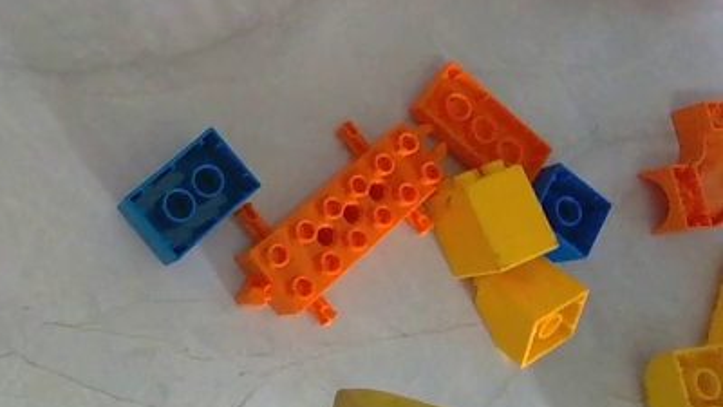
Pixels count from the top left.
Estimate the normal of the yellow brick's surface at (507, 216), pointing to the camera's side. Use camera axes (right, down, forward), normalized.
x=0.48, y=-0.20, z=-0.85
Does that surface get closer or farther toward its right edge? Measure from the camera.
farther
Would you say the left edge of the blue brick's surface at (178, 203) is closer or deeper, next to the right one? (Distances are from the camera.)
closer
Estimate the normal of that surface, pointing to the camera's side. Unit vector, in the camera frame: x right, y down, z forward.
x=0.41, y=-0.22, z=-0.88
